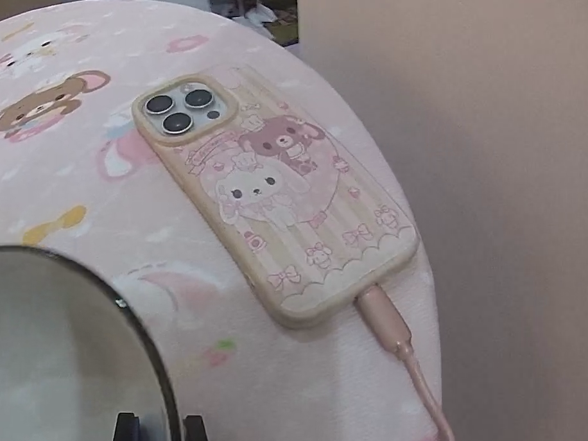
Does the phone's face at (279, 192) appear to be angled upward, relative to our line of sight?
yep
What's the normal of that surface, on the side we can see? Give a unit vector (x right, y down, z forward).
(0.06, -0.53, -0.85)
